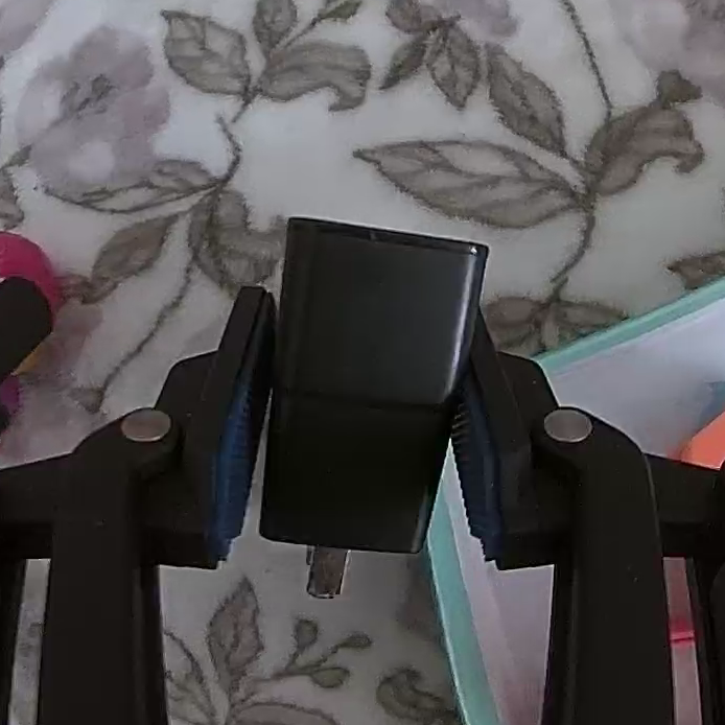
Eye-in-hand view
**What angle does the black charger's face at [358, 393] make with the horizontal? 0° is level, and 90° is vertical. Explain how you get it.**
Normal (right, down, forward): [-0.04, 0.31, -0.95]
Up: [-0.24, -0.09, -0.97]
Result: 26 deg.

